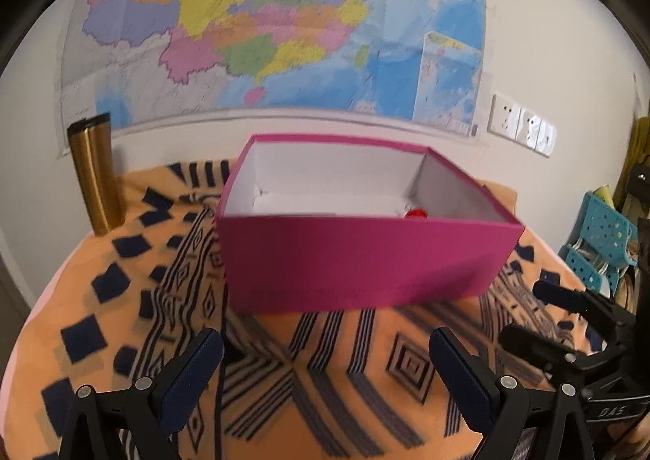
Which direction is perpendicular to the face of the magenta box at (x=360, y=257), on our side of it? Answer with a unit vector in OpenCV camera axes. x=0.13, y=0.58, z=-0.81
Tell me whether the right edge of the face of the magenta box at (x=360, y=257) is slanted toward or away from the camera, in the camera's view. Away from the camera
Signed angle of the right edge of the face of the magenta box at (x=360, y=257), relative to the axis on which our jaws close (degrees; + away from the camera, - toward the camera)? 7
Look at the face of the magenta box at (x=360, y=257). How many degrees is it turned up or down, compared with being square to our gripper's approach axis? Down by 27°
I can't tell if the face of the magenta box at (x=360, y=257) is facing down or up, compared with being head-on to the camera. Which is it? Down
